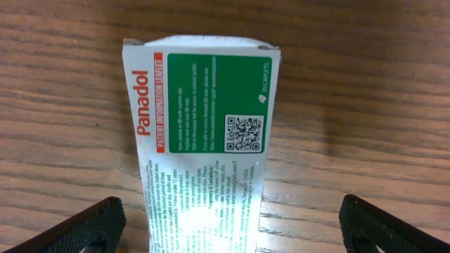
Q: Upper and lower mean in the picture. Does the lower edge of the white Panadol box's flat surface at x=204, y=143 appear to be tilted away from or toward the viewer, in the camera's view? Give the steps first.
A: Normal (right, down, forward): (0.03, 0.29, -0.96)
Result: away
